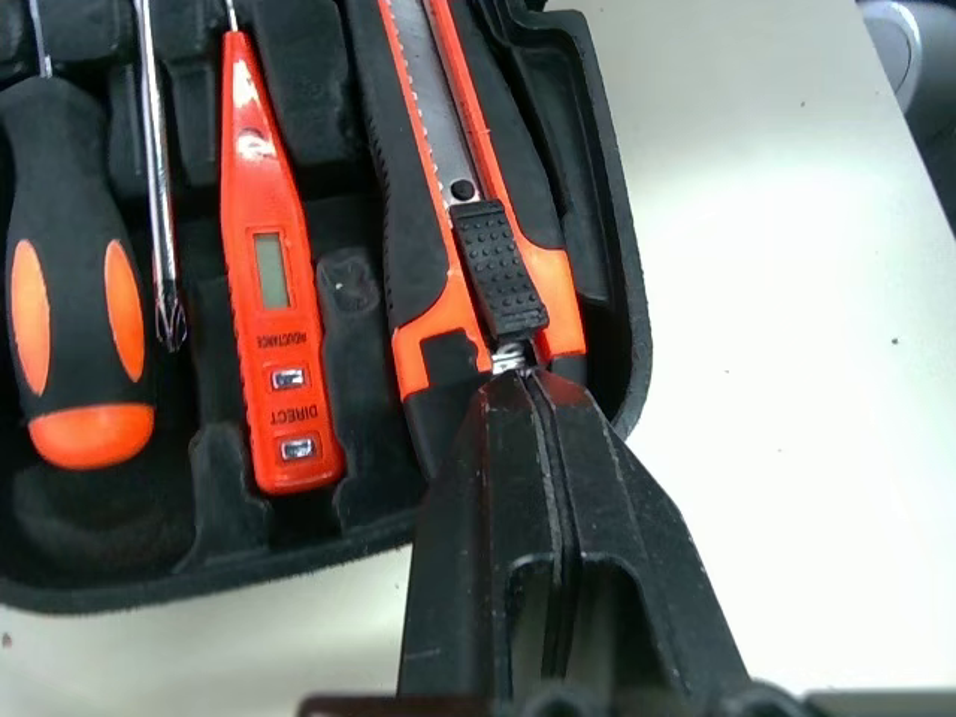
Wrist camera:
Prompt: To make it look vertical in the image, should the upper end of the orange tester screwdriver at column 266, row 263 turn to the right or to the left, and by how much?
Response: Turn it to the right by 8 deg

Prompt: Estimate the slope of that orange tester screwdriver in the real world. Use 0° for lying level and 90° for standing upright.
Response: 1 deg

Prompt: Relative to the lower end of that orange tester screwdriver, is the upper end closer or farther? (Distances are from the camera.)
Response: Farther

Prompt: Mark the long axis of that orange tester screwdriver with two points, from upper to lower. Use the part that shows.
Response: column 231, row 0 and column 299, row 491

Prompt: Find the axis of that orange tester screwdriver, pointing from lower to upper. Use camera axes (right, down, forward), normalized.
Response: (-0.21, -0.95, 0.23)

